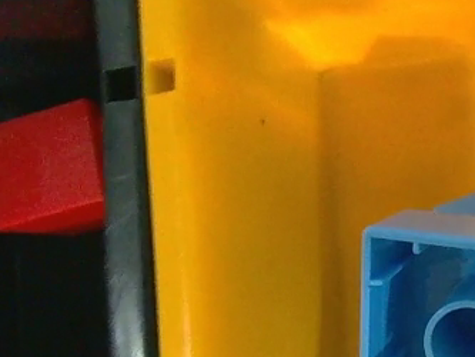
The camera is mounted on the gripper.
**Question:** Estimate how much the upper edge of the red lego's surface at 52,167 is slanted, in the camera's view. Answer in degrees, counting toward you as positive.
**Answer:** -9

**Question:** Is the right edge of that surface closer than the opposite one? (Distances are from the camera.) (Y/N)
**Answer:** Y

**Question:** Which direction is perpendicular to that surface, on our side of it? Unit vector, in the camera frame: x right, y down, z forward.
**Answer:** x=-0.47, y=-0.12, z=-0.88

